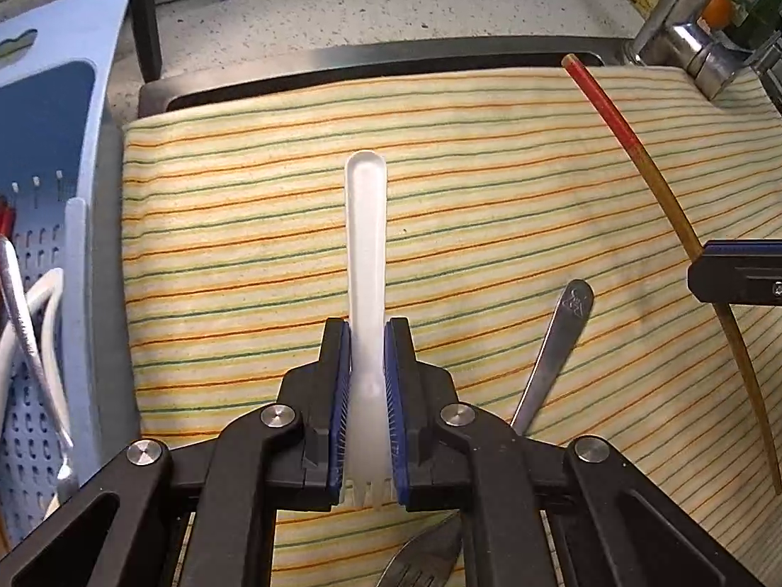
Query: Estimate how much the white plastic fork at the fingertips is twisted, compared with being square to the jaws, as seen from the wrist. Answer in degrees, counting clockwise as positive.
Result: -1
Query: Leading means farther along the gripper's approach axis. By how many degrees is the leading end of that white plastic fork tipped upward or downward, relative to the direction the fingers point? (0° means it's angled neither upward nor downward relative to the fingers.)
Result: Upward by 55°
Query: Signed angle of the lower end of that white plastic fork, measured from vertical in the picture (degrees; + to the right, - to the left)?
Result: 1
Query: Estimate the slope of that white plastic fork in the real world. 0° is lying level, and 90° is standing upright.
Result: 6°
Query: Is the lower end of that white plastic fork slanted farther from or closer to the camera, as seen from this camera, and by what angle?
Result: Closer to the camera by 7°
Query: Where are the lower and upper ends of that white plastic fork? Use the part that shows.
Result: (369,508) and (365,150)
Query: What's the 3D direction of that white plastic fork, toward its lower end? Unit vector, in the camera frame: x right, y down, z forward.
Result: x=0.02, y=0.98, z=-0.18
